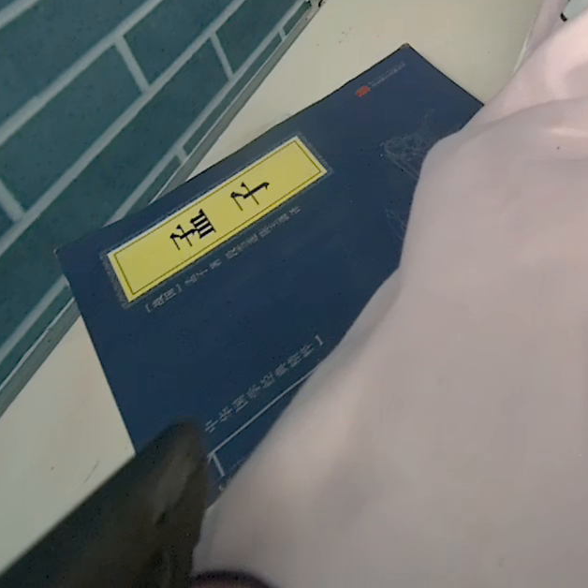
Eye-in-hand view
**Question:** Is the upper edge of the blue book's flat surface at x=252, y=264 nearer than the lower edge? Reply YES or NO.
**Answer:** NO

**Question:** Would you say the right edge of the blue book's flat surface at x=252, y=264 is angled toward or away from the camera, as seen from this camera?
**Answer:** toward

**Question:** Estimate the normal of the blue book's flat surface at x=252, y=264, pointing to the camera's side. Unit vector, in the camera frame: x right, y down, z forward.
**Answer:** x=-0.35, y=-0.55, z=-0.75

